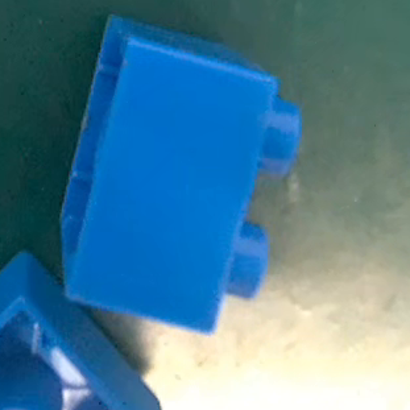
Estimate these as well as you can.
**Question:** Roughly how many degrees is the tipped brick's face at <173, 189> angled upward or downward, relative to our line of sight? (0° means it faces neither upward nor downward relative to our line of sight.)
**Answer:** 14° down

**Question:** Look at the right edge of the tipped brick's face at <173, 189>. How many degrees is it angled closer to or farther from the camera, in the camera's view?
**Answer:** 6° farther

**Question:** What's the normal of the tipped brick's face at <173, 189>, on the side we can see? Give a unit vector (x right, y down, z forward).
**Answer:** (0.13, 0.26, -0.96)

